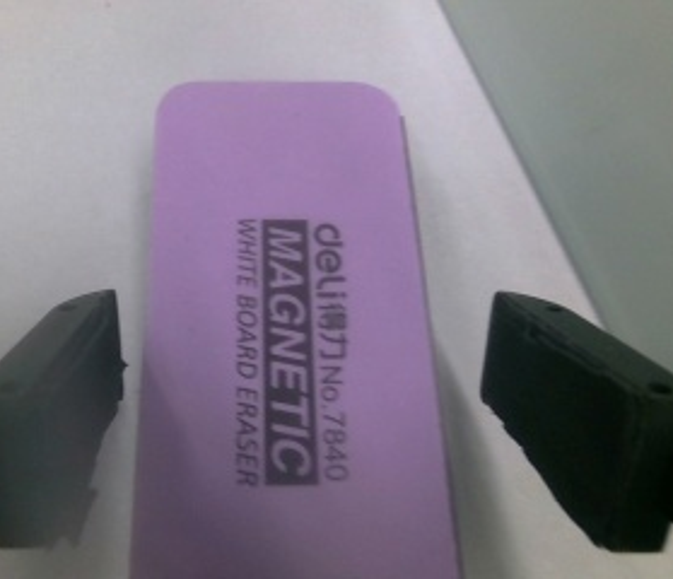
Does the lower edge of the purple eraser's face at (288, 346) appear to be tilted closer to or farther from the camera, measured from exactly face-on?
Closer to the camera
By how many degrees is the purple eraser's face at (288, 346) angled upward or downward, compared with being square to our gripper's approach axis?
Upward by 38 degrees
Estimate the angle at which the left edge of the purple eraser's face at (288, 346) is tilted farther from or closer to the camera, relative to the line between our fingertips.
Farther from the camera by 2 degrees
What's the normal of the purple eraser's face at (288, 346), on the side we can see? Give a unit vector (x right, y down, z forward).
(0.11, -0.34, -0.93)
